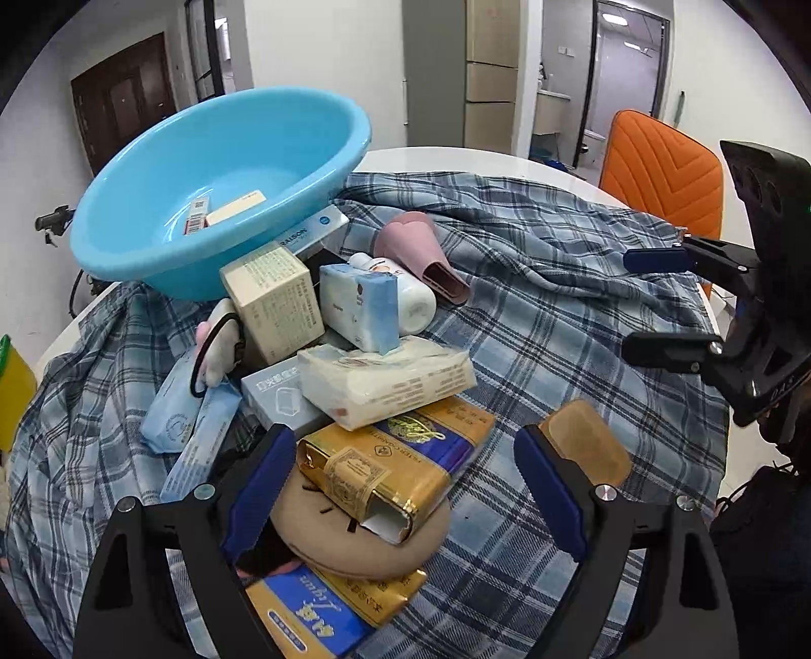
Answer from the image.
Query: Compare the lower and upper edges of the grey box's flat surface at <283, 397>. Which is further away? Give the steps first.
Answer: Normal (right, down, forward): (0.15, -0.78, -0.60)
Result: upper
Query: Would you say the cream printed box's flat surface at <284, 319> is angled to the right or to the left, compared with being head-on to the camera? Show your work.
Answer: Normal (right, down, forward): (0.62, 0.55, -0.56)
Result: right
